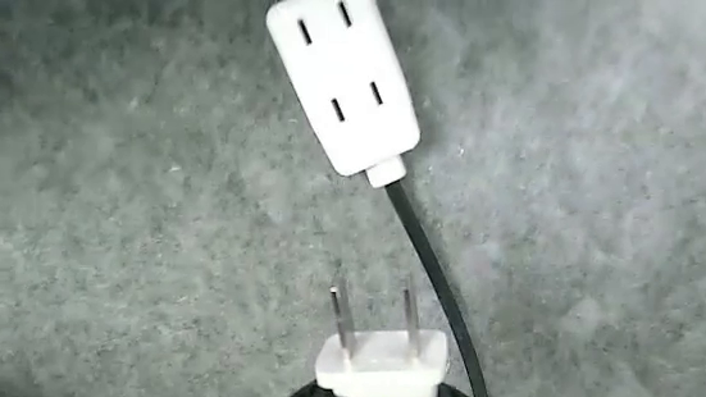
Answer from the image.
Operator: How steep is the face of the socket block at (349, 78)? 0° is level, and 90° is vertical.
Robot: 1°.
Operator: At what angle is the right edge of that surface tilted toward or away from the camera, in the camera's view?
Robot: 2° away.
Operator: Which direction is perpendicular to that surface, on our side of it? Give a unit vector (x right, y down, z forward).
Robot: (0.03, 0.16, -0.99)
